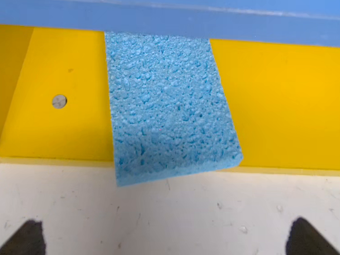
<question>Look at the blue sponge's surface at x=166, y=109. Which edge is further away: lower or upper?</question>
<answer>the upper edge</answer>
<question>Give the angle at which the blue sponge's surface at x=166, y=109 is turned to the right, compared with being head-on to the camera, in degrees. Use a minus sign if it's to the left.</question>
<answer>6</answer>
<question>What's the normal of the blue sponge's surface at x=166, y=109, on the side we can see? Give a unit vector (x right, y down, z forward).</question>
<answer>(0.10, -0.37, -0.92)</answer>
